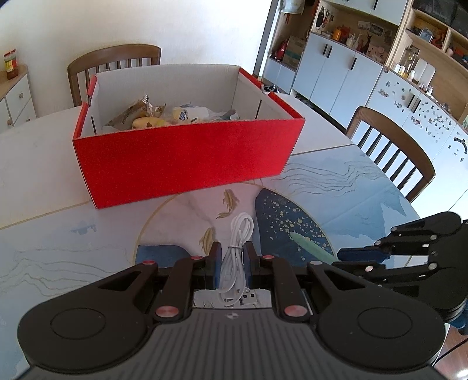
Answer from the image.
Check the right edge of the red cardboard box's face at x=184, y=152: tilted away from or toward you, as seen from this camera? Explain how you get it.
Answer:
Normal (right, down, forward): [0.39, 0.76, -0.52]
Result: Away
